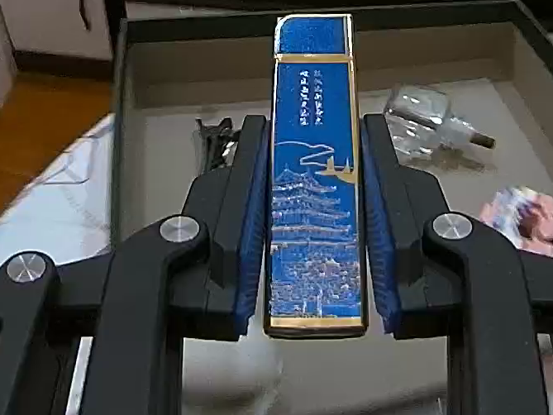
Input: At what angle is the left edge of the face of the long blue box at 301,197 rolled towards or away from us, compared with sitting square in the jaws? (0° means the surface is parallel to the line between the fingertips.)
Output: 1 deg towards
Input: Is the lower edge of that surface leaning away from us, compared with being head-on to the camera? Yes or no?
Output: no
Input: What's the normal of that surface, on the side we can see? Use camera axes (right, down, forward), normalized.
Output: (-0.02, -0.42, -0.91)
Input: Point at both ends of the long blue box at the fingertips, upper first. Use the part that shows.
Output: 318,13 and 313,339
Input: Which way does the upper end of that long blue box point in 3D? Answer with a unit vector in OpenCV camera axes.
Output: (0.06, -0.91, 0.42)
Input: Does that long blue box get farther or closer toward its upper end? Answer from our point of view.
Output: farther
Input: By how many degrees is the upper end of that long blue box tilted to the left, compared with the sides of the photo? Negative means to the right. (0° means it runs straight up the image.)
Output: -1
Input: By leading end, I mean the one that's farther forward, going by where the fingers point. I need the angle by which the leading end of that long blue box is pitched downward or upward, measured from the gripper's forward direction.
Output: 26 deg up
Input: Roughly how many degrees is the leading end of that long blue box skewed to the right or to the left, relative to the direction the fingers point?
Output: 2 deg right
